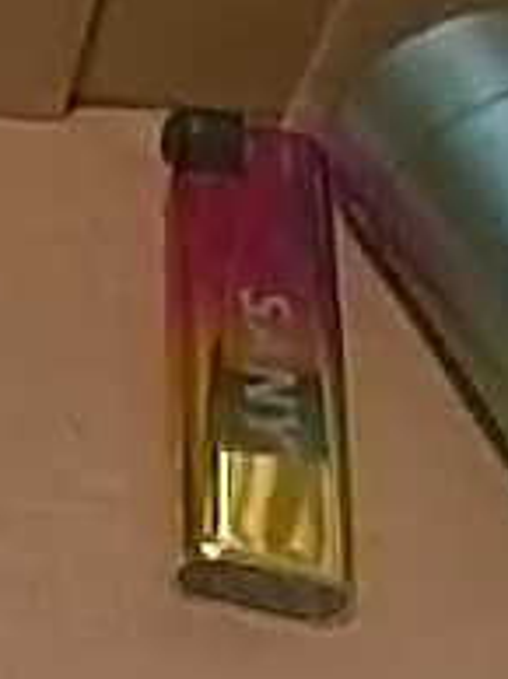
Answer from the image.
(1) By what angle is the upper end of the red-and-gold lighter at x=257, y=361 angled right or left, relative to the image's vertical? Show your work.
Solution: Ends: upper x=238, y=110; lower x=267, y=615
Result: Left by 3 degrees
